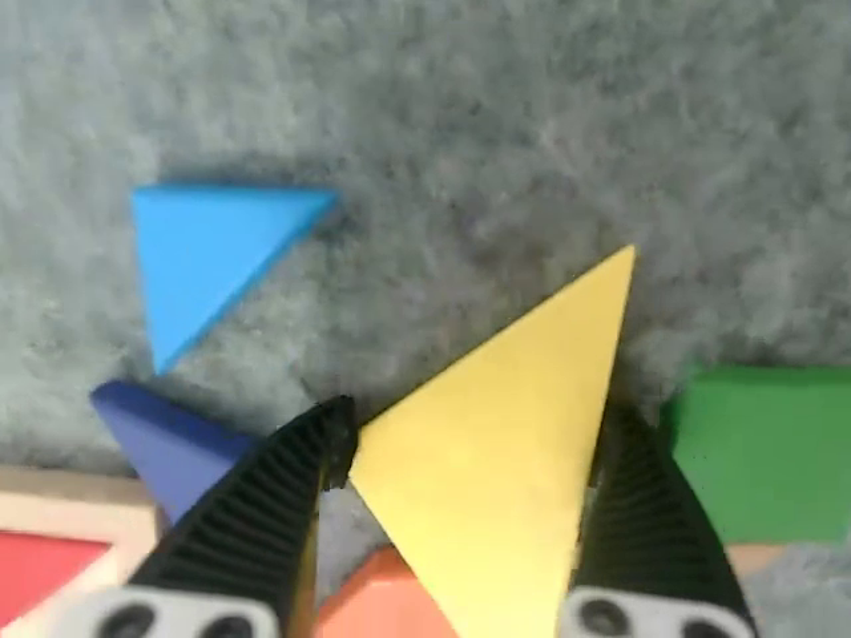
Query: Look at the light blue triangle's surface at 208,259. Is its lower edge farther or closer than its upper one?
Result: farther
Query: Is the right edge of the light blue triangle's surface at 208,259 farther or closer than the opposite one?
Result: closer
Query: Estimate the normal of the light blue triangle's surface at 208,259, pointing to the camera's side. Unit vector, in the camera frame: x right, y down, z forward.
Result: x=-0.13, y=0.35, z=-0.93
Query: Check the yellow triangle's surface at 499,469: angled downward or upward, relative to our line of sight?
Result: down
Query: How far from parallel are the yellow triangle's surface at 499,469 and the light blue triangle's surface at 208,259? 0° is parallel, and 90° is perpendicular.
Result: 7°
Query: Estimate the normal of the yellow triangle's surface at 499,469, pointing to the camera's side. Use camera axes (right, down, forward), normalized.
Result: x=-0.11, y=0.24, z=-0.97
